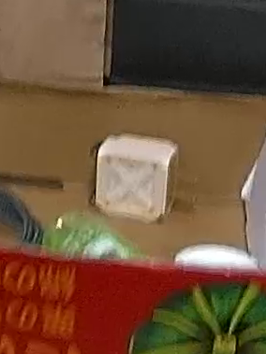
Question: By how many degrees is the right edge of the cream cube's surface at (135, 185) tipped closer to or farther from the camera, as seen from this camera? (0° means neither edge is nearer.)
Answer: 15 deg closer

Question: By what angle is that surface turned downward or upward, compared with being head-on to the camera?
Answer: 20 deg down

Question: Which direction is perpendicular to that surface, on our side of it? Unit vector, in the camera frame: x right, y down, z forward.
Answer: x=-0.24, y=0.32, z=-0.92

